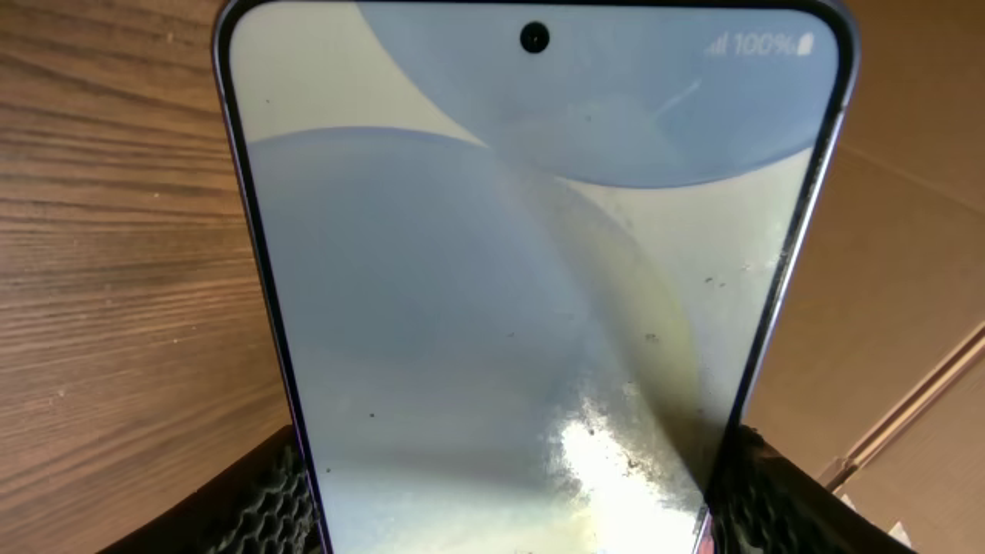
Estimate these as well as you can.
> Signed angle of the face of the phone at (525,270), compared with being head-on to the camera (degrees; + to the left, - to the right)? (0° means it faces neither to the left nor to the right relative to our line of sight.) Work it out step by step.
Normal (right, down, forward): x=-0.06, y=0.42, z=-0.90
Result: 0
